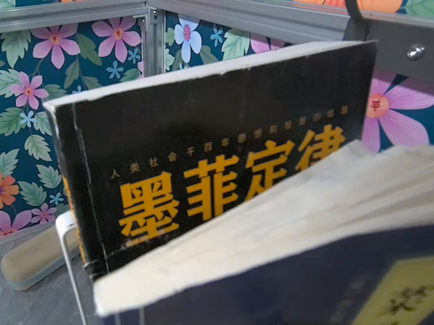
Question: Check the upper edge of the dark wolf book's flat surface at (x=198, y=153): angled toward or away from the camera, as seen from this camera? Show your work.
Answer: Normal (right, down, forward): x=0.56, y=0.32, z=-0.77
Result: toward

